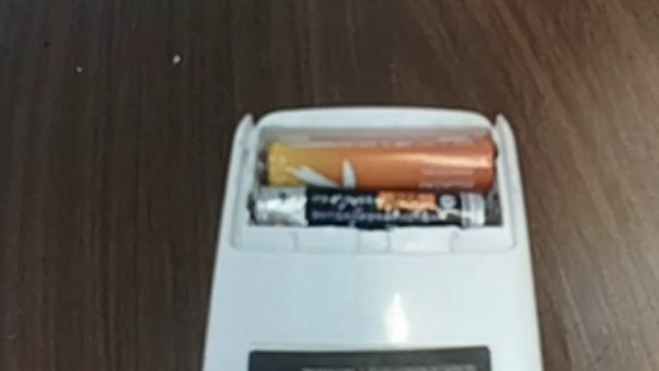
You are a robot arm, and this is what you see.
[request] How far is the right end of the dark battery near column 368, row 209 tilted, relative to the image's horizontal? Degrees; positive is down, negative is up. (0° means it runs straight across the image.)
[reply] 1
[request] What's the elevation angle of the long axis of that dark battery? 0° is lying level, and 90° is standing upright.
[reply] 14°
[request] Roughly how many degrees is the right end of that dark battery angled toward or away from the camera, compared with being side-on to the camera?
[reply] Toward the camera by 2°
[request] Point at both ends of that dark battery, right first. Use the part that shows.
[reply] column 485, row 209 and column 251, row 207
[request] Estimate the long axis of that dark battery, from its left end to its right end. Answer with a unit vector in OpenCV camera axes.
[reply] (1.00, 0.01, -0.10)
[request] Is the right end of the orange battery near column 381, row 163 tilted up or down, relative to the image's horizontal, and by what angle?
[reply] Down by 2°
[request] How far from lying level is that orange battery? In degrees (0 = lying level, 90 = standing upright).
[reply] 12°
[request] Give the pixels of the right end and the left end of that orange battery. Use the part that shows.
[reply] column 494, row 166 and column 268, row 159
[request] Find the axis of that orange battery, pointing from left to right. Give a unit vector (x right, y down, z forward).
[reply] (0.99, 0.04, -0.15)
